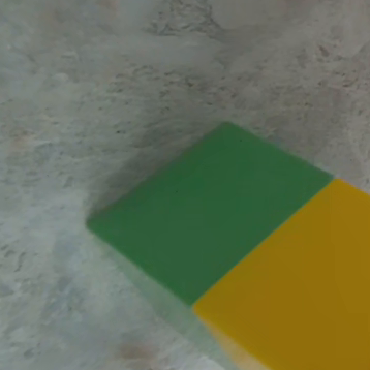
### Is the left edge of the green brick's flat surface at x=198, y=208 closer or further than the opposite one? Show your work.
Normal (right, down, forward): (-0.47, -0.66, -0.58)
Result: further

